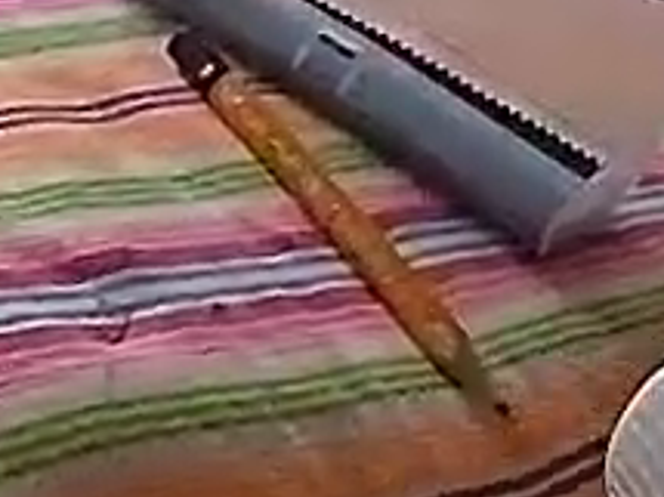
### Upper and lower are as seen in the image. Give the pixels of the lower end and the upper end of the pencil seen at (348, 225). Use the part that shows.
(508, 424) and (179, 34)

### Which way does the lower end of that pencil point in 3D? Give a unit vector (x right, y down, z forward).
x=0.54, y=0.62, z=-0.57

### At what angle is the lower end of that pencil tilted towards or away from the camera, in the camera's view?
Towards by 36°

